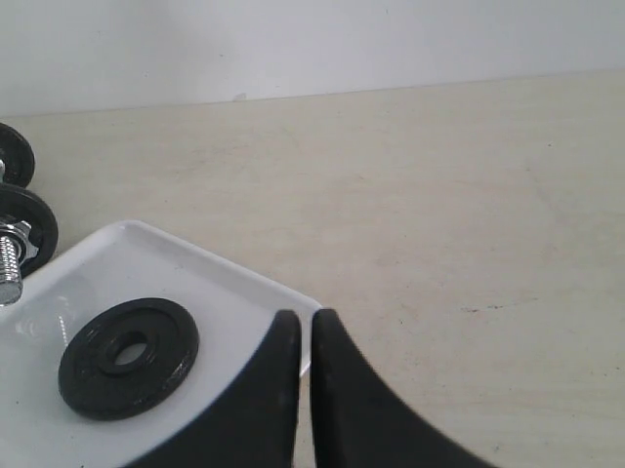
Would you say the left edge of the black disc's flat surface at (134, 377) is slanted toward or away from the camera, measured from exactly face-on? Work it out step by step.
Normal (right, down, forward): x=-0.10, y=-0.78, z=-0.62
Result: Away.
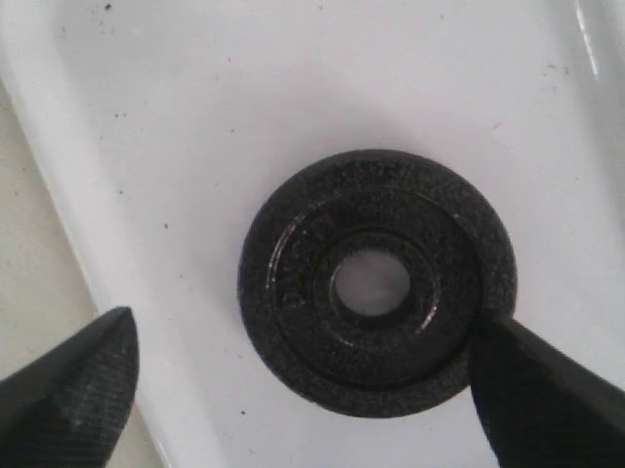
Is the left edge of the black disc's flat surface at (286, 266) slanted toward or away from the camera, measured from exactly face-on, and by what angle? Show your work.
Normal (right, down, forward): x=-0.07, y=0.17, z=-0.98
Result: 7 degrees away.
